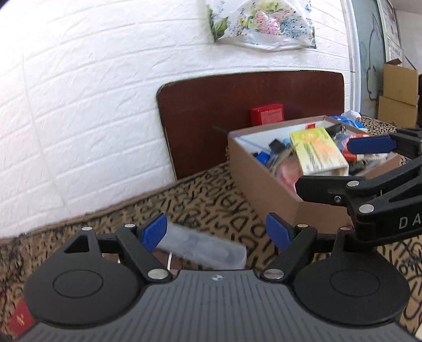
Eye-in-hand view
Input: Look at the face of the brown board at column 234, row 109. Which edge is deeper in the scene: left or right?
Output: right
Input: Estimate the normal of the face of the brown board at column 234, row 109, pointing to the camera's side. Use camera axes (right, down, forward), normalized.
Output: [0.46, 0.29, -0.84]
